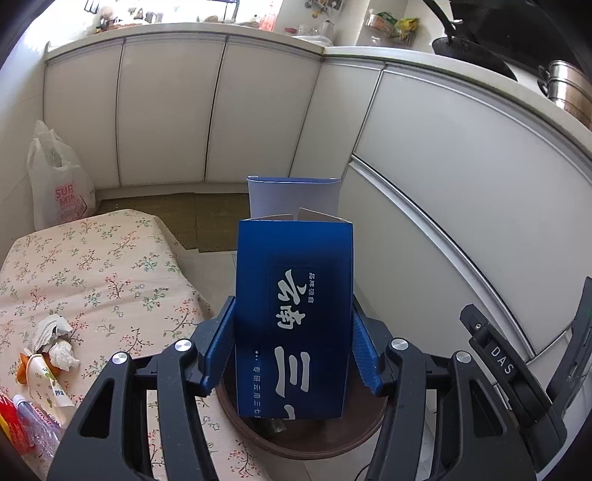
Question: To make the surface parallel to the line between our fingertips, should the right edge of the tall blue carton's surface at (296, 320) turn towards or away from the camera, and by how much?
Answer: Turn it 2° away from the camera.

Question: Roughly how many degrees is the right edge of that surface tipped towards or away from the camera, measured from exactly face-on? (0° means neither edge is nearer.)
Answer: 0°.

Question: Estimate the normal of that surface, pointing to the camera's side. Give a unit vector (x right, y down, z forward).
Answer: x=0.00, y=-0.14, z=-0.99

